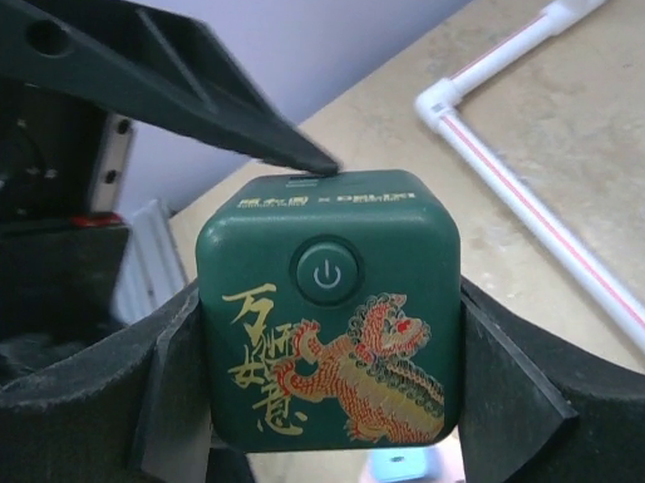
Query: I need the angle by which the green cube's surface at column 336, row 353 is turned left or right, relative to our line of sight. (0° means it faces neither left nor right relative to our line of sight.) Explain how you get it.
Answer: Normal (right, down, forward): [-0.04, 0.15, -0.99]
Result: left by 1 degree
